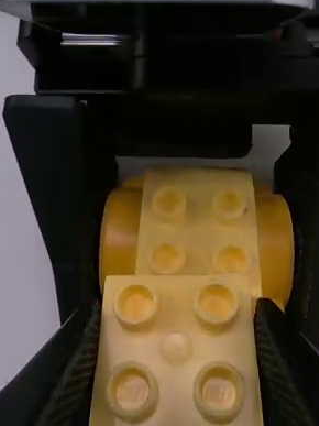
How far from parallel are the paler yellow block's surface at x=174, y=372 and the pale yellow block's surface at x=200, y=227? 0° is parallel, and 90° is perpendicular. 1°
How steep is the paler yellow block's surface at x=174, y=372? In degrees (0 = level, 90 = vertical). 7°
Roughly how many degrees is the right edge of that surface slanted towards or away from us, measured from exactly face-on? 0°
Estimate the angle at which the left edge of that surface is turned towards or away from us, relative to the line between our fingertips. towards by 1°
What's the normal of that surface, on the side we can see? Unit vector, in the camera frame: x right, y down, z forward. (-0.03, -0.41, -0.91)
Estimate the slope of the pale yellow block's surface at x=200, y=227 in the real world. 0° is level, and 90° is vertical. 7°
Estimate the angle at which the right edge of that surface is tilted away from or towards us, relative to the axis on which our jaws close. away by 2°
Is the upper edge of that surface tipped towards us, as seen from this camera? no
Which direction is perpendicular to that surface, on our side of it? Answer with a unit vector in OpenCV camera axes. (-0.01, -0.41, -0.91)
